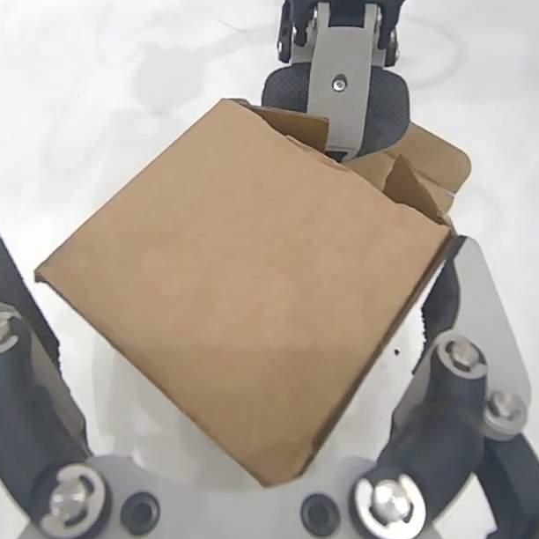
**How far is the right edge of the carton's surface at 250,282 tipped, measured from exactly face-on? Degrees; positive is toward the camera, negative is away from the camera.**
0

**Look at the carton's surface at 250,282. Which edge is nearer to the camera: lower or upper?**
Lower

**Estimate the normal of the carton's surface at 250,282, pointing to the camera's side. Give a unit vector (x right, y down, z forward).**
[0.04, -0.40, -0.92]

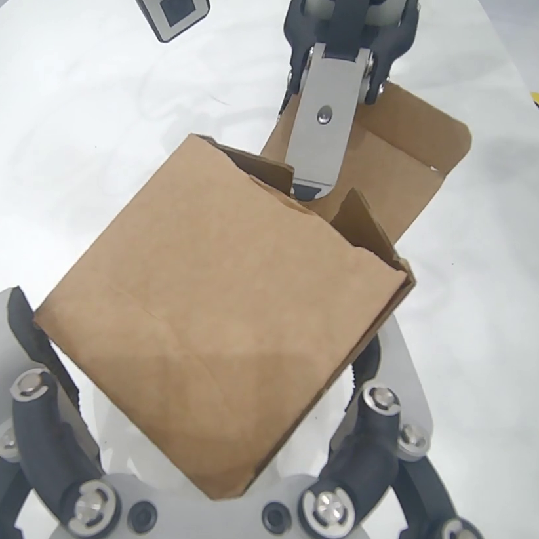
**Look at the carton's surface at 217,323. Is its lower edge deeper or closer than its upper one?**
Closer

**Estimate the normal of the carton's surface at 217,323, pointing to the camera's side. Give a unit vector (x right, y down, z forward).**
[0.11, -0.31, -0.95]

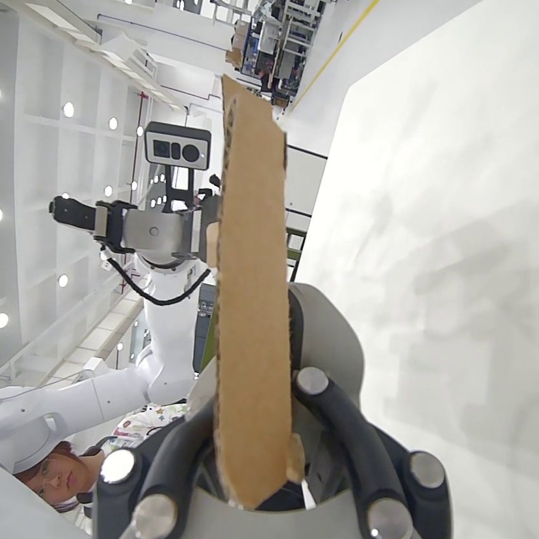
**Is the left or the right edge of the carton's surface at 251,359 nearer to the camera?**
Left

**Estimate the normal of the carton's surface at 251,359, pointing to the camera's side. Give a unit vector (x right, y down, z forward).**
[0.44, -0.27, -0.86]

